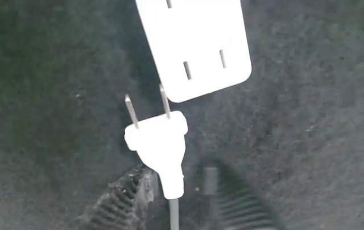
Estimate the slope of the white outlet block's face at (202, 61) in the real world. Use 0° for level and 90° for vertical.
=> 9°
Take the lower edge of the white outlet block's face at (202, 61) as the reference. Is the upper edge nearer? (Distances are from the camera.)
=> Yep
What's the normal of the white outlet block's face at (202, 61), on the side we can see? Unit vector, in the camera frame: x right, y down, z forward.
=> [-0.06, 0.35, -0.93]
